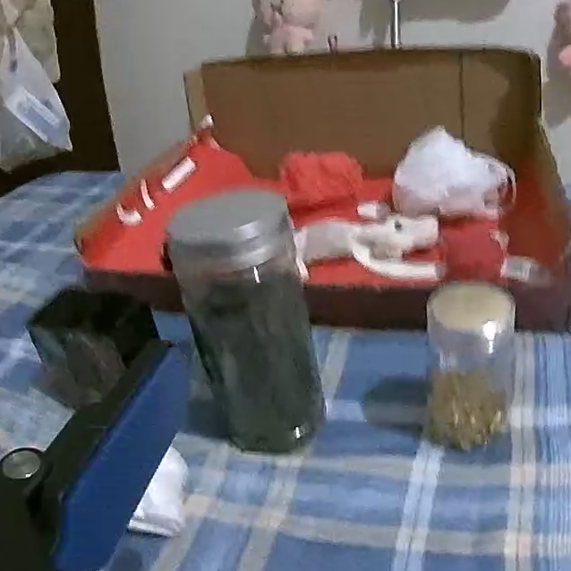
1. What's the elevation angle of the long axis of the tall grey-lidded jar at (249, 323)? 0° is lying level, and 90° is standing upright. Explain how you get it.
Ends: upper (223, 189); lower (281, 454)
Axis, lower to upper (right, down, forward): x=-0.14, y=-0.87, z=-0.48
Up: x=-0.14, y=-0.84, z=-0.52
Result: 87 degrees
